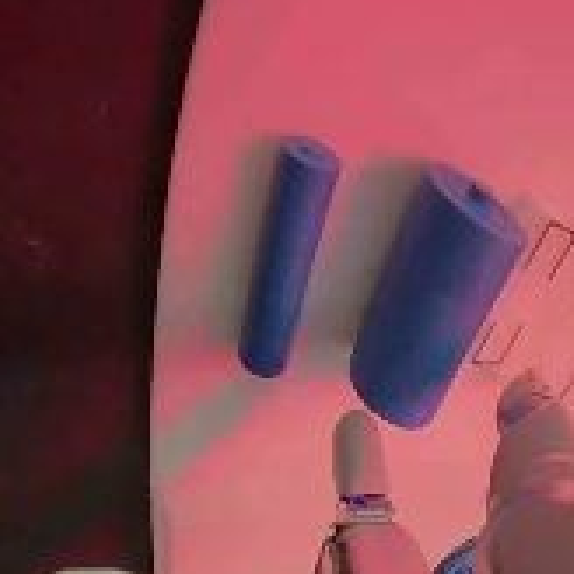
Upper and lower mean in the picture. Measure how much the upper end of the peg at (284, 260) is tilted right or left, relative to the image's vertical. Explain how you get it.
Ends: upper (316, 144); lower (258, 376)
Result: Right by 14°
